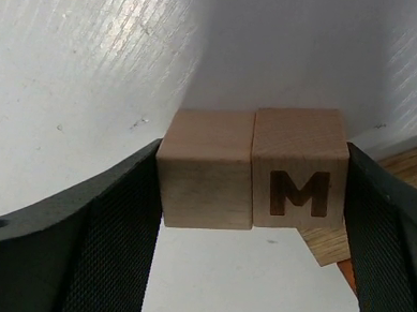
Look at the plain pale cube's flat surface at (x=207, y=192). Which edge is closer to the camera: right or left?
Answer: right
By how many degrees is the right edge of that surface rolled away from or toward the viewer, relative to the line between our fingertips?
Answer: toward by 2°
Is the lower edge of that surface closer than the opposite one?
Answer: no
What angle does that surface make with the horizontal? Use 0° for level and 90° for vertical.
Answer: 3°
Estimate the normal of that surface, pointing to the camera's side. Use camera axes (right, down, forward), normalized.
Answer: x=-0.18, y=0.54, z=-0.82
